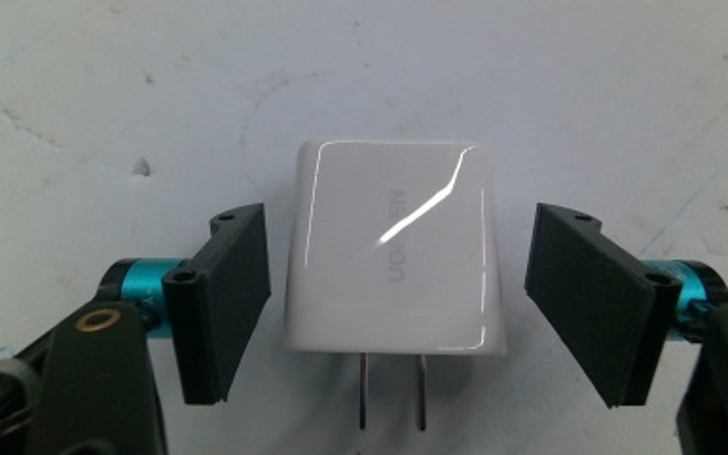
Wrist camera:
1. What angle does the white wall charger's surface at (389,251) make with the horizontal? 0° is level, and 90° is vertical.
2 degrees
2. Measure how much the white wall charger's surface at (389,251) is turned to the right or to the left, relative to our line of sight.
3 degrees to the right
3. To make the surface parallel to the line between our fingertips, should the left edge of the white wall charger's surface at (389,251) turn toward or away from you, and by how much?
turn it 1 degree toward me
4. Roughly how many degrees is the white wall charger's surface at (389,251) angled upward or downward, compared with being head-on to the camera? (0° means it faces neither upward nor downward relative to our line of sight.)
13 degrees upward
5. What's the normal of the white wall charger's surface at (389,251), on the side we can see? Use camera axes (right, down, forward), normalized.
[-0.01, -0.28, -0.96]
